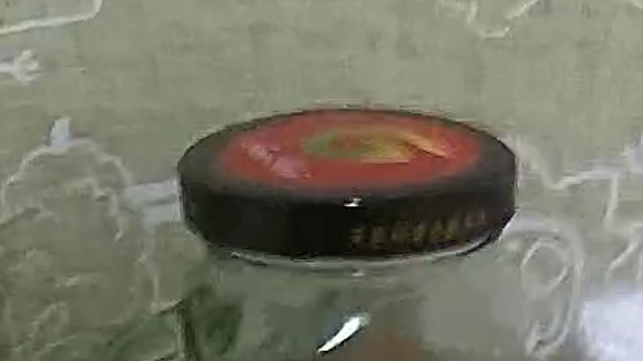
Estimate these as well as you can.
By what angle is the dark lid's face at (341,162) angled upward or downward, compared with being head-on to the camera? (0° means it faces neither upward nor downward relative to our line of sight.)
69 degrees up.
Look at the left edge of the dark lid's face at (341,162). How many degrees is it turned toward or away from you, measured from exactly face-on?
3 degrees away.
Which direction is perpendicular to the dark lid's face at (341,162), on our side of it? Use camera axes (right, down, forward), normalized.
(-0.03, -0.93, -0.37)
